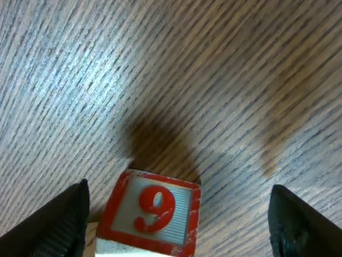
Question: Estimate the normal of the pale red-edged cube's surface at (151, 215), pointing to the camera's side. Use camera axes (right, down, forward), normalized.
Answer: (0.13, -0.77, -0.63)

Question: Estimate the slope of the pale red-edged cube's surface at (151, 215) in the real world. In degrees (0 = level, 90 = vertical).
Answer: 87°

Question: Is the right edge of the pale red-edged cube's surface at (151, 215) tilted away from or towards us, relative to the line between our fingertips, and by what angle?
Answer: Away by 8°

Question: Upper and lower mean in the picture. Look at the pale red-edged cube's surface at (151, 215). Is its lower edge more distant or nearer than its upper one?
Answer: Nearer

